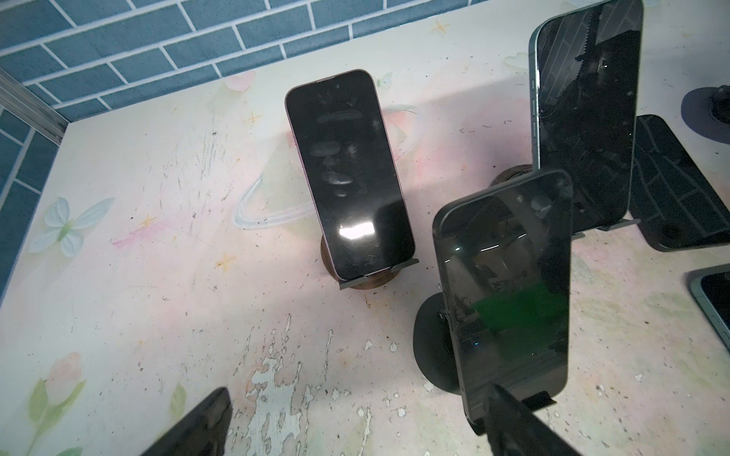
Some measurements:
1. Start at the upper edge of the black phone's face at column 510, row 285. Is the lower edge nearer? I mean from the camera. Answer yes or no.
no
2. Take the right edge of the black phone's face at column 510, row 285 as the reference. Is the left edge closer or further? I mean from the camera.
closer
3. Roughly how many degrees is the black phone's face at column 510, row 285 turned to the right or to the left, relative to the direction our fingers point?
8° right
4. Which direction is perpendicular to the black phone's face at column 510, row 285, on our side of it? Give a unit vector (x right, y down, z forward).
[0.19, 0.28, -0.94]
